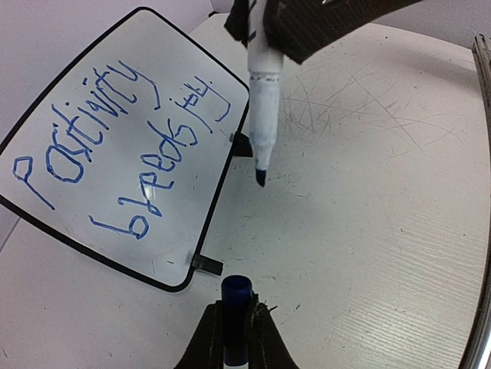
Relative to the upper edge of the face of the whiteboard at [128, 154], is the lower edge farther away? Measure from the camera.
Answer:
No.
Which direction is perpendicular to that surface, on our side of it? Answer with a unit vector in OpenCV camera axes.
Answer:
[0.66, -0.25, -0.71]
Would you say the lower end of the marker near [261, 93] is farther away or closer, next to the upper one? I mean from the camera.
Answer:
Farther away.
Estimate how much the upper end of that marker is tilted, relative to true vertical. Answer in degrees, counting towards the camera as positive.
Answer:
-26
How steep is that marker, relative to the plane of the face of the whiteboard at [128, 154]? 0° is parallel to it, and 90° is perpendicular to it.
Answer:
33°.
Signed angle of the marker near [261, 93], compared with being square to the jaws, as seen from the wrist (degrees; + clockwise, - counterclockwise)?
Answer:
-3
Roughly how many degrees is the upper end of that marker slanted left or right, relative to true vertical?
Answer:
Right by 13°.
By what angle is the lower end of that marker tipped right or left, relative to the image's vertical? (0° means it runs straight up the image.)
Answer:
Right by 2°.
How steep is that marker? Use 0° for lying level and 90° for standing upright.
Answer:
62°.
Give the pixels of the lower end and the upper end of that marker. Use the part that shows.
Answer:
[263, 186] and [257, 0]
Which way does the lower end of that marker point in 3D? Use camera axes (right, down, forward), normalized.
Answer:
[0.04, 0.86, 0.52]
